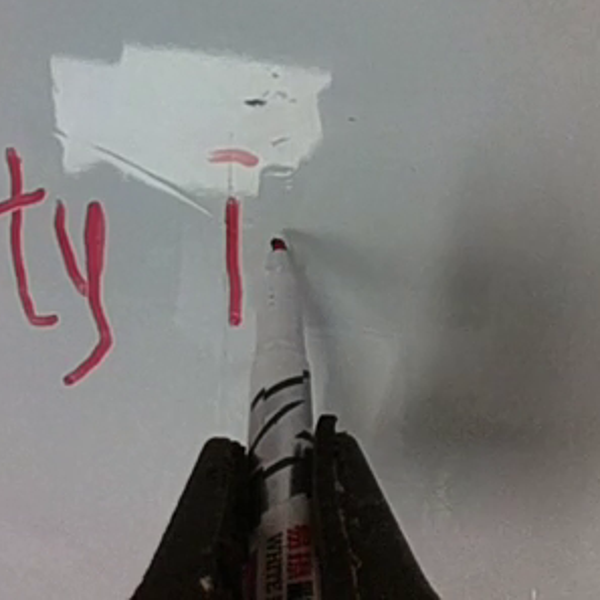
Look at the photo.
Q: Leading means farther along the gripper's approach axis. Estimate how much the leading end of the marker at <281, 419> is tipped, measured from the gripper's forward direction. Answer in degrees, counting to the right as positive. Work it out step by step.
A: Ends: upper <281, 239>; lower <281, 599>
Axis, lower to upper (right, down, forward): x=-0.02, y=-0.50, z=0.86
Fingers: x=-0.03, y=-0.66, z=0.75
Result: 0
